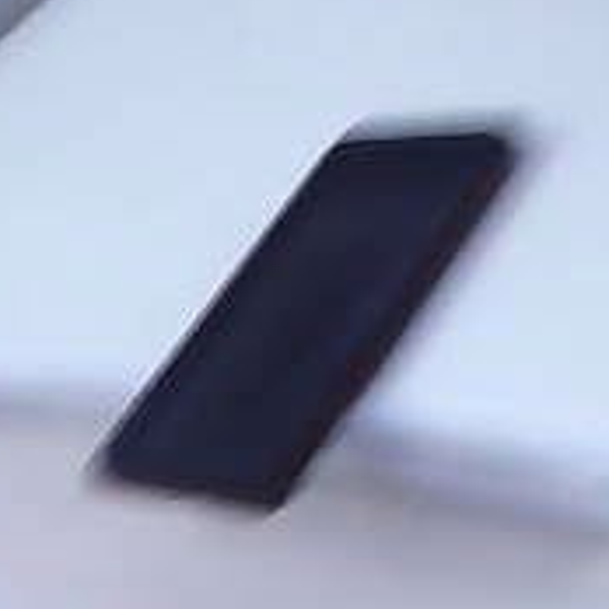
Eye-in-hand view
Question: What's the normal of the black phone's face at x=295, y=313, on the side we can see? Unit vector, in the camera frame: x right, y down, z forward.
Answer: (-0.46, -0.73, -0.51)

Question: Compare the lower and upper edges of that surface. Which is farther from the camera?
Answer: Upper

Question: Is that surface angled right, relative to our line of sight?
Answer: Nope

